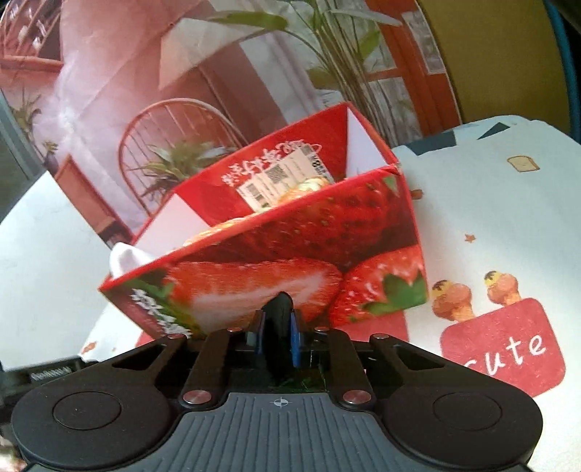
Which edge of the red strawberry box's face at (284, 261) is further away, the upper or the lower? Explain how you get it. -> Normal (right, down, forward): (-0.08, 0.61, -0.79)
Result: lower
